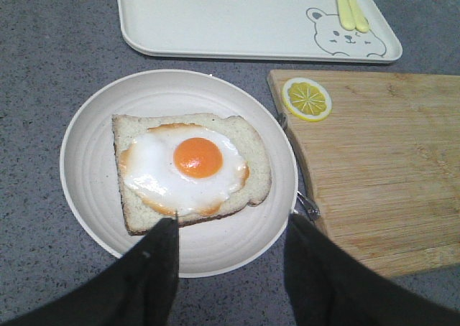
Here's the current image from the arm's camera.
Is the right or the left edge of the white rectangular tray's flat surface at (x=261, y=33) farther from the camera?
right
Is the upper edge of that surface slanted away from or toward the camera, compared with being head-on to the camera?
away
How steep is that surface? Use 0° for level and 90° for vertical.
2 deg
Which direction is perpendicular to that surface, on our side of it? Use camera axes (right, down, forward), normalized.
x=0.26, y=-0.50, z=-0.83
